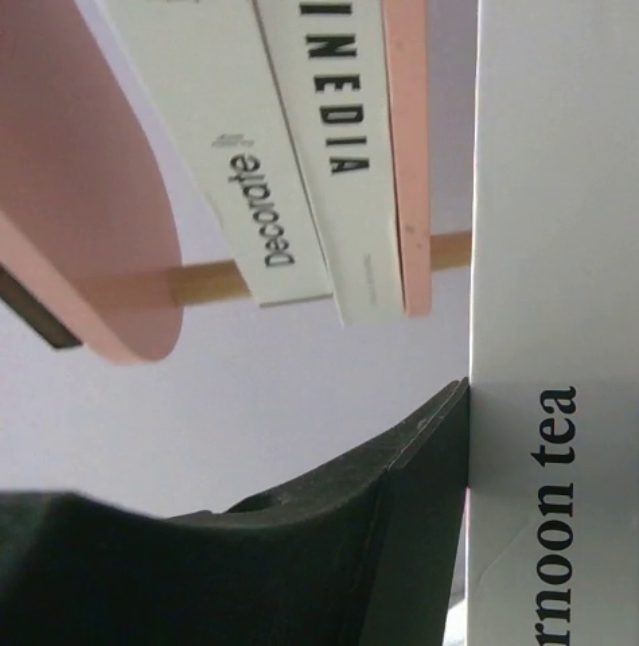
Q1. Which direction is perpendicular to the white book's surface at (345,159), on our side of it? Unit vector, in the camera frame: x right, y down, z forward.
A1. x=0.08, y=0.86, z=-0.50

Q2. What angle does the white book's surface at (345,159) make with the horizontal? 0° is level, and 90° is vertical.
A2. 89 degrees

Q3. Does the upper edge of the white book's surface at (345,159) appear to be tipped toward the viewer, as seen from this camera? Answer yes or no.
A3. yes

